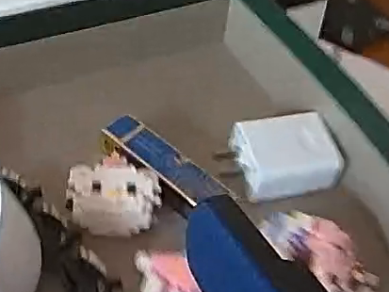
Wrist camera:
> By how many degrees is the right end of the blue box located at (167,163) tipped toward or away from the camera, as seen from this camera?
toward by 20 degrees
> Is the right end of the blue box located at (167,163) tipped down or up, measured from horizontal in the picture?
down
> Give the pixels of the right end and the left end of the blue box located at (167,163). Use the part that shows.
(223,206) and (110,120)
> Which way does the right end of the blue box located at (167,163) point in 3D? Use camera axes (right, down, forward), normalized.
(0.77, 0.55, -0.32)
